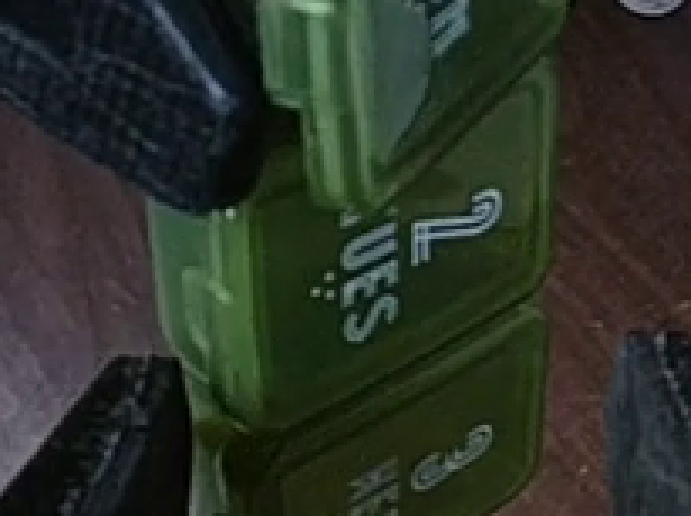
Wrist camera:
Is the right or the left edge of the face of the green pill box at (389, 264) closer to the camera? the left edge
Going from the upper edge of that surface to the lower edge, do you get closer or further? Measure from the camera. further
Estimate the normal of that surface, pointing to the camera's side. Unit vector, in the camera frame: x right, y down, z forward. x=0.65, y=0.41, z=-0.64
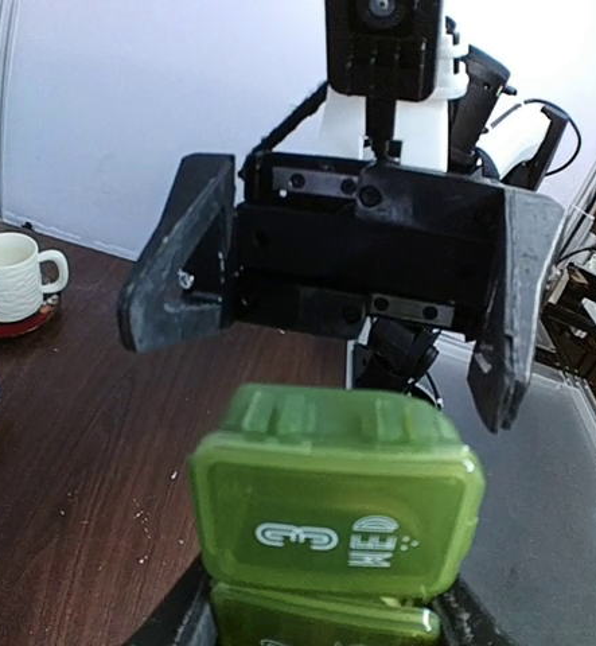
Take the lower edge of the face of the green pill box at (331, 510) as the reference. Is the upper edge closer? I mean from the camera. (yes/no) yes
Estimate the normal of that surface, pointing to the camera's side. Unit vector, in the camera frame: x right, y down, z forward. x=-0.14, y=0.29, z=-0.95
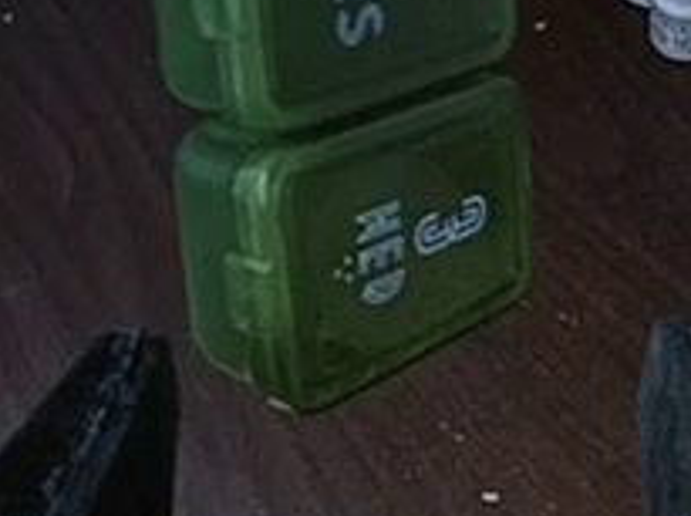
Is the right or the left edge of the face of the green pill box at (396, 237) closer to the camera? the left edge
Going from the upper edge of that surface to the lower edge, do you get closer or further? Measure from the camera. further
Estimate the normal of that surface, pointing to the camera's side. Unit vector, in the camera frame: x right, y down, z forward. x=0.69, y=0.24, z=-0.68
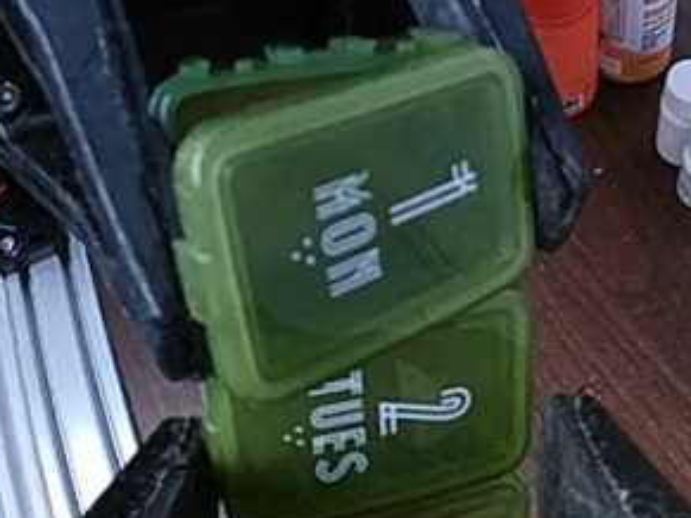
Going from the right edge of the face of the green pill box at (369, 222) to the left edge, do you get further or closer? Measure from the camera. closer
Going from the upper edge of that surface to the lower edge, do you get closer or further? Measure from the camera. further
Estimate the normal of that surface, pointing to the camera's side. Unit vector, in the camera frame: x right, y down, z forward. x=0.55, y=0.27, z=-0.79
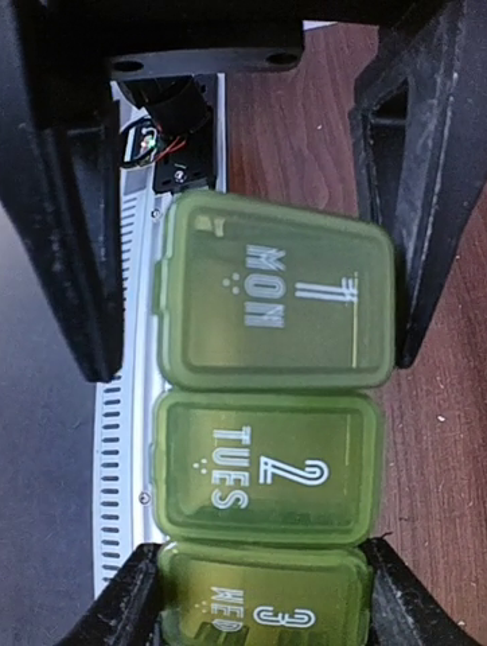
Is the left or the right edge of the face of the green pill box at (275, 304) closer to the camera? the left edge
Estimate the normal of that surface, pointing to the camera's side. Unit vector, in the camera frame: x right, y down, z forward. x=0.25, y=-0.02, z=-0.97
